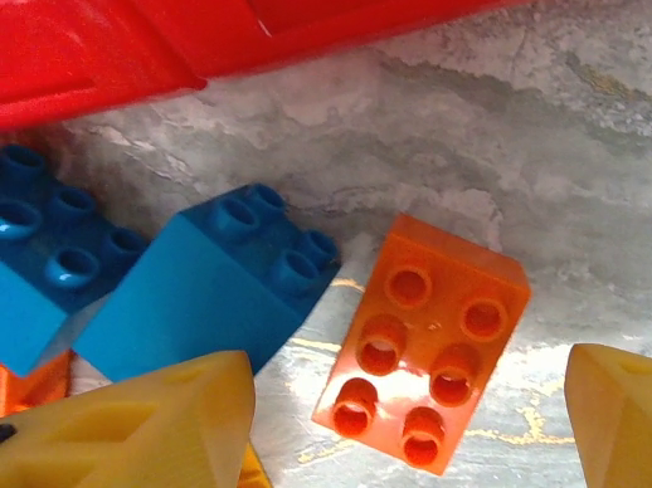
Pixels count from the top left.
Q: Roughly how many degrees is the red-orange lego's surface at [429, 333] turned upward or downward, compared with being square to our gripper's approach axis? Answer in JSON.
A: {"direction": "up", "degrees": 16}
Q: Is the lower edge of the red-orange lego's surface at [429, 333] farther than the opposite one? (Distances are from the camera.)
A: yes
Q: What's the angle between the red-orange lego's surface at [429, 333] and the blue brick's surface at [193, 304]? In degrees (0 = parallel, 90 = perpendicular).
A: 3 degrees
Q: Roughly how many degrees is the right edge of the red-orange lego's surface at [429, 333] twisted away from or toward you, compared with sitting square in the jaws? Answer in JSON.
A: {"direction": "toward", "degrees": 6}
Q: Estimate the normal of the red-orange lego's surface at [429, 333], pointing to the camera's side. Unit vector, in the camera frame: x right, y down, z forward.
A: x=-0.26, y=0.28, z=-0.92
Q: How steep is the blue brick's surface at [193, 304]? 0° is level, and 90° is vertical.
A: 2 degrees
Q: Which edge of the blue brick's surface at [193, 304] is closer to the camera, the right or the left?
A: the right edge
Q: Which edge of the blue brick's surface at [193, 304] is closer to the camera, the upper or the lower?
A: the upper edge
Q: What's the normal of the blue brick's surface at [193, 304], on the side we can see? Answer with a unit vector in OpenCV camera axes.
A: x=-0.21, y=0.27, z=-0.94
